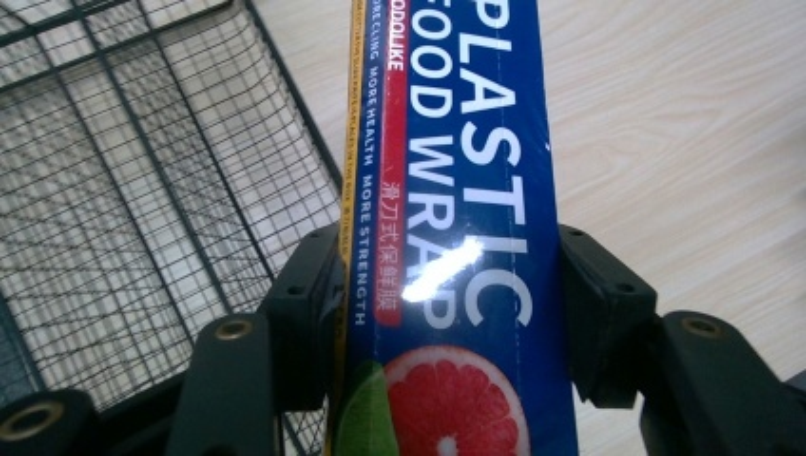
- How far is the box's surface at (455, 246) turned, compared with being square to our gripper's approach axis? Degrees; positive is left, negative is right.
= -13
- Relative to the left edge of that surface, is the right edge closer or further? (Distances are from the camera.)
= Further
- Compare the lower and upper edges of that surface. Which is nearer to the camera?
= Lower
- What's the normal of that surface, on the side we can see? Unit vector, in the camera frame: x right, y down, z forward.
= [0.19, -0.28, -0.94]
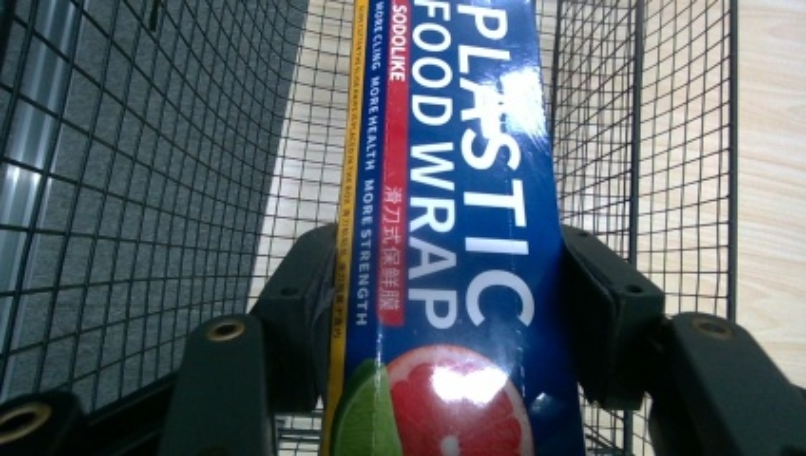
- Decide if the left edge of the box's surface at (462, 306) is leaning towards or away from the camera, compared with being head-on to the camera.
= Towards
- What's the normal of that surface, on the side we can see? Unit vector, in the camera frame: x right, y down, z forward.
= [0.13, -0.37, -0.92]
